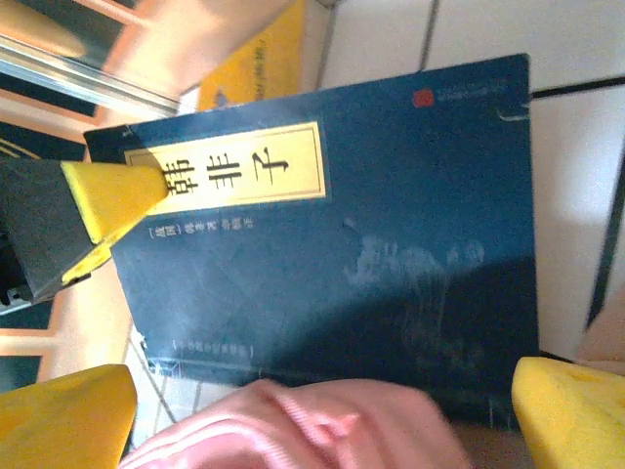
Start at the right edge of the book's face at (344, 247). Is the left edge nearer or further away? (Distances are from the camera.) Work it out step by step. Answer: Normal (right, down, forward): x=-0.36, y=0.20, z=-0.91
Result: Further away.
